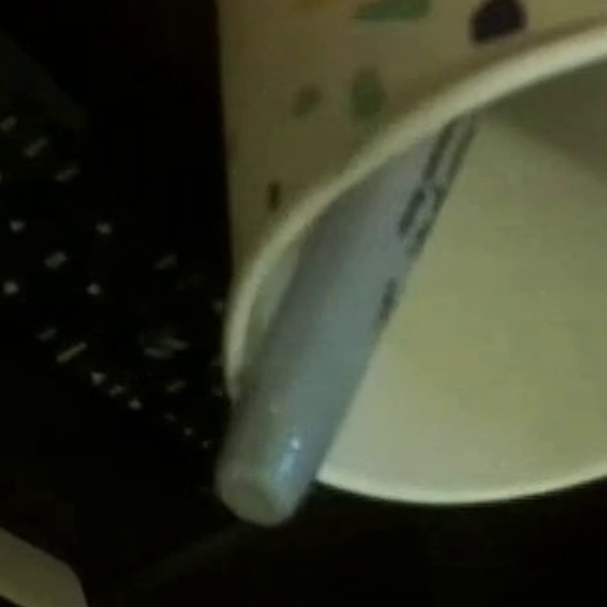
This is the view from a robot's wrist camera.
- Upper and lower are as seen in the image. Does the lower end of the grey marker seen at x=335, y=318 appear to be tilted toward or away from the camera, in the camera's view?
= toward
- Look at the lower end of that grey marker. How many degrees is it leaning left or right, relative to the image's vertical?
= 26 degrees left
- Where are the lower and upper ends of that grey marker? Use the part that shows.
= x=237, y=515 and x=441, y=104
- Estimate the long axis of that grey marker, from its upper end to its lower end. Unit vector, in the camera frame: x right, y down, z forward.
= [-0.44, 0.88, -0.19]
